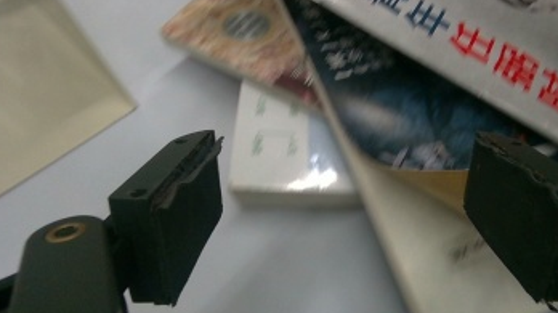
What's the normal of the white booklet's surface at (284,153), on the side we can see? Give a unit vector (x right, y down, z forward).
x=-0.03, y=-0.49, z=-0.87
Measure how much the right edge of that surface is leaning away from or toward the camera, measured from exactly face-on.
Toward by 1°.
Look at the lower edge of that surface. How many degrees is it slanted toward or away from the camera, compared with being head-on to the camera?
Toward by 30°.
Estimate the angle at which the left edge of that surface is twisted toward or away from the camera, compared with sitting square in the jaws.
Toward by 4°.
